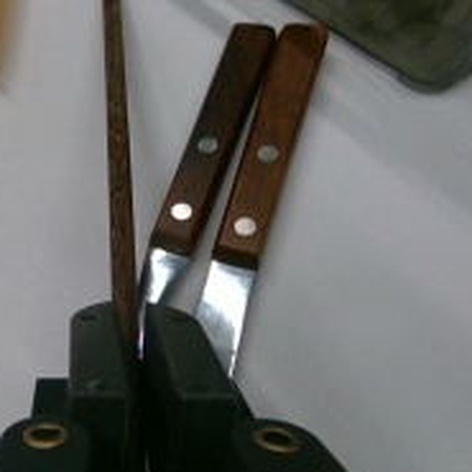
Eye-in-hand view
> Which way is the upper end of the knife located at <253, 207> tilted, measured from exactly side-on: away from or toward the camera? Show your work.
Ends: upper <306, 24>; lower <206, 366>
Axis, lower to upper (right, down, forward): [0.23, -0.83, 0.50]
Result: Away from the camera
